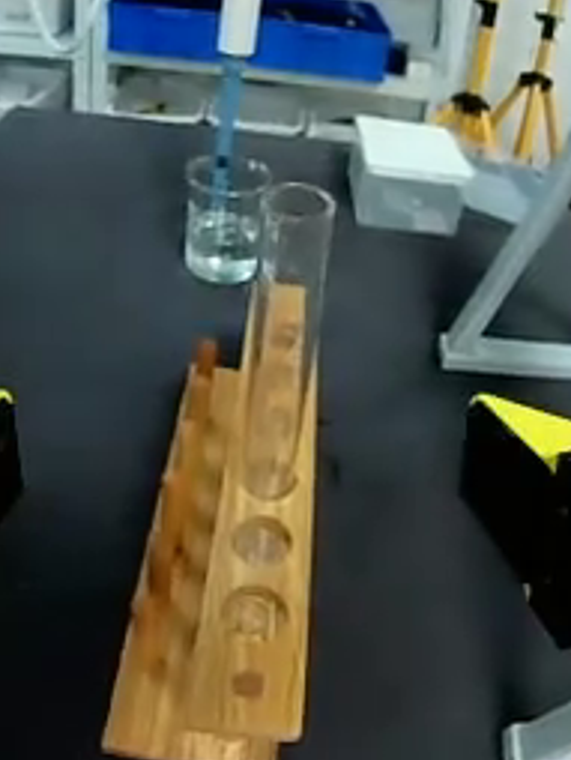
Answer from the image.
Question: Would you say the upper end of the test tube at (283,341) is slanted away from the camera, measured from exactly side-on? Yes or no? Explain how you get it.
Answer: Ends: upper (303,184); lower (261,498)
Axis, lower to upper (right, down, forward): (0.10, -0.72, -0.68)
Result: No

